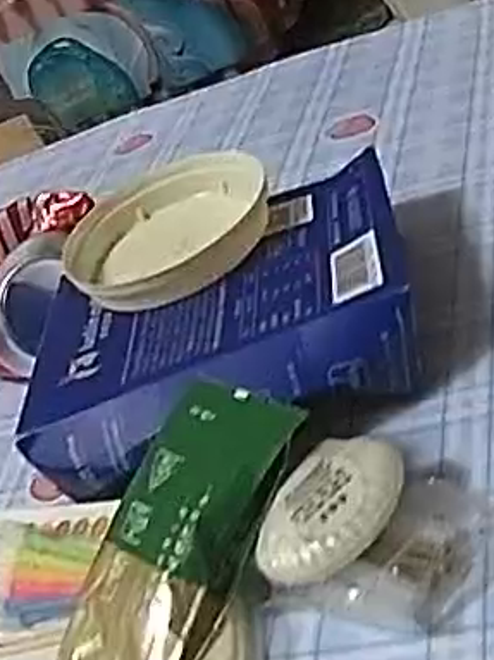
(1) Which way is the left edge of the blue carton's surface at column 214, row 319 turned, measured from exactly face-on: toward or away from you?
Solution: away
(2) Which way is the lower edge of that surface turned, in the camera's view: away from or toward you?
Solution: toward
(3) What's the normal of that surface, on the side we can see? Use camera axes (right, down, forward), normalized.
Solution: (-0.39, -0.78, -0.49)
